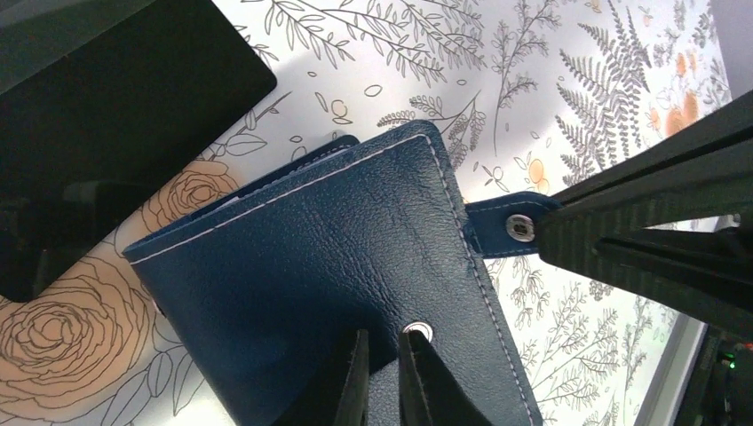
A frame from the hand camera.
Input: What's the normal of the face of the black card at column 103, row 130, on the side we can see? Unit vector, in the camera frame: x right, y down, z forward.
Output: (0.56, -0.02, -0.83)
